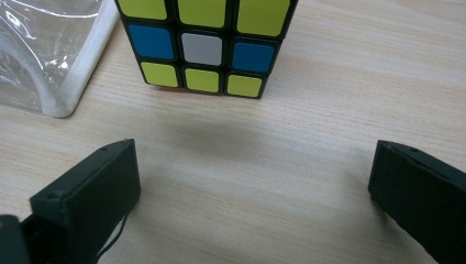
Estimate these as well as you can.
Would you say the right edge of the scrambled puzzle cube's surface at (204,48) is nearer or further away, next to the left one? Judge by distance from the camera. Nearer
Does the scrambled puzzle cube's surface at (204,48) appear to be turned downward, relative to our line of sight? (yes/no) Yes
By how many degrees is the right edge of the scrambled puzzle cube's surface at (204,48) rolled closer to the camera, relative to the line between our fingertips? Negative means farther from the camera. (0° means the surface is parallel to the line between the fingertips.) 6
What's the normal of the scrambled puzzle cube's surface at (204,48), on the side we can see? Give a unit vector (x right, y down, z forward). (-0.10, 0.89, -0.44)
